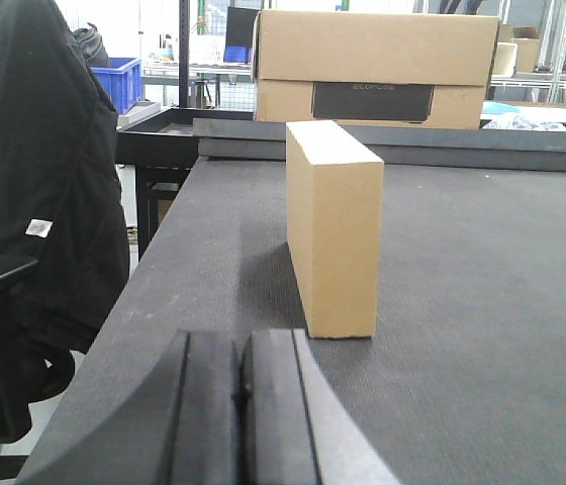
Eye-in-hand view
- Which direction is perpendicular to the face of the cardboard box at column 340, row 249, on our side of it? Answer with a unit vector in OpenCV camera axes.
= (0.13, 0.34, -0.93)
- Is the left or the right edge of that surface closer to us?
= left
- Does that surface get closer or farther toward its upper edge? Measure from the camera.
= closer
